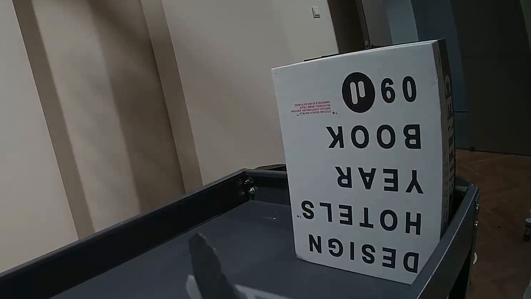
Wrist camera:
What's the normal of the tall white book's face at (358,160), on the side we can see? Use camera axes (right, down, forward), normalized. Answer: (-0.51, 0.25, -0.82)
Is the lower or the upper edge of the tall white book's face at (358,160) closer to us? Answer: upper
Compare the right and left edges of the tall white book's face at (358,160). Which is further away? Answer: left
